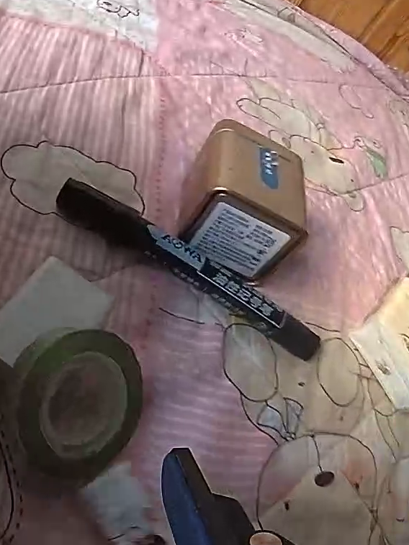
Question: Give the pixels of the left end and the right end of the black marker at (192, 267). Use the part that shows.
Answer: (60, 190) and (318, 352)

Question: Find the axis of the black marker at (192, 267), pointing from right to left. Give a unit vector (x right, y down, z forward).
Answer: x=-0.83, y=-0.52, z=-0.21

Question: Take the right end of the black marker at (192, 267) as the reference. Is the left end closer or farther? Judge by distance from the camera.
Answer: Closer

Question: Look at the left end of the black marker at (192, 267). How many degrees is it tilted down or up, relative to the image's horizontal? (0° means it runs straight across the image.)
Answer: 32 degrees up

